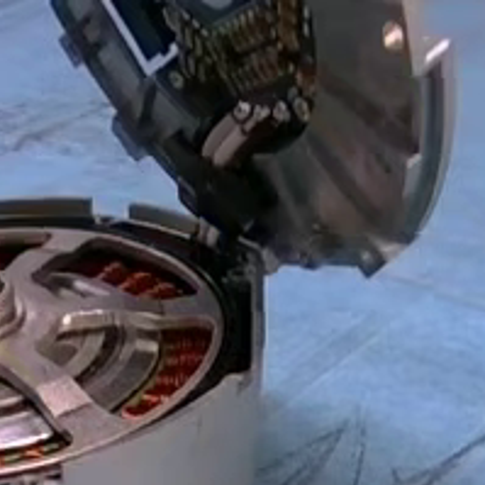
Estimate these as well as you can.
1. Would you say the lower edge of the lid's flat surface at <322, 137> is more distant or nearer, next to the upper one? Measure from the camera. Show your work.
Normal (right, down, forward): x=-0.69, y=0.46, z=-0.56
Result: More distant
